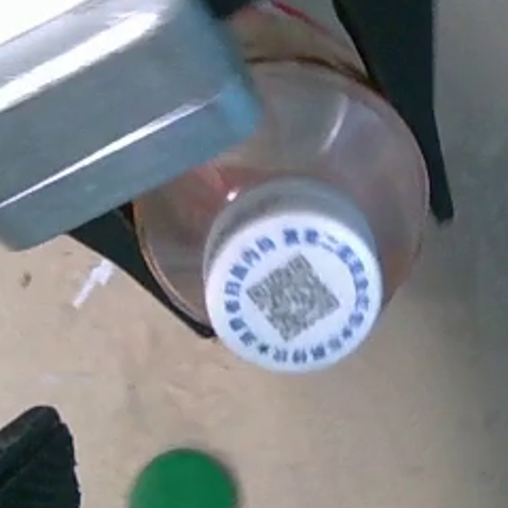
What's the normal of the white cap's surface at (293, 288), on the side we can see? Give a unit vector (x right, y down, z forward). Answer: (0.07, 0.46, -0.89)
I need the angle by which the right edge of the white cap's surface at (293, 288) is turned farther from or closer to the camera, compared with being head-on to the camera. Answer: 7 deg farther from the camera.
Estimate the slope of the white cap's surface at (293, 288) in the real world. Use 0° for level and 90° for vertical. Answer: 36 deg.
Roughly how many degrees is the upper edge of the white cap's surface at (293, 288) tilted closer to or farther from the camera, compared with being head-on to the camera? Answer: 30 deg closer to the camera.
